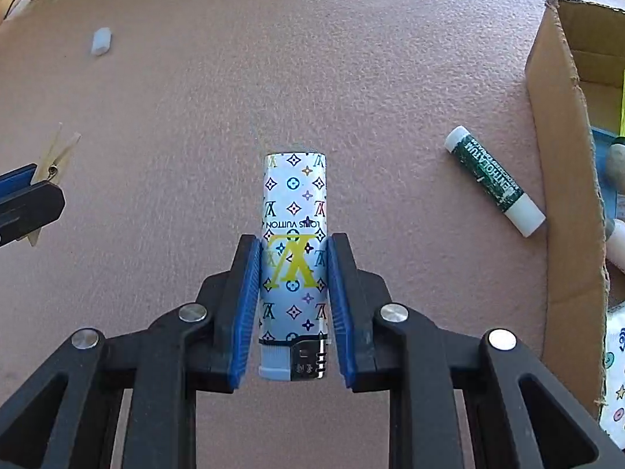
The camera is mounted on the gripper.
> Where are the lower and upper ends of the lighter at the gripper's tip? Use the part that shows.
(x=298, y=380) and (x=291, y=152)
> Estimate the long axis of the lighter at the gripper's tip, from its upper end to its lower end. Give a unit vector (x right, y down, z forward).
x=0.04, y=0.98, z=-0.18
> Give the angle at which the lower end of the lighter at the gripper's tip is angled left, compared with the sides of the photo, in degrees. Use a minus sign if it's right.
-2
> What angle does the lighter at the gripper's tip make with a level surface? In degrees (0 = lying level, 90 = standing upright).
6°
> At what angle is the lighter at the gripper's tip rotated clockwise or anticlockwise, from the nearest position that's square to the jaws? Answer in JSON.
{"direction": "anticlockwise", "degrees": 2}
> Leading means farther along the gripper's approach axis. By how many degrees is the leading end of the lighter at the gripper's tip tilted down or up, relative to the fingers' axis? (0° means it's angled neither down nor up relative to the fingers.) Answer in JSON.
{"direction": "up", "degrees": 52}
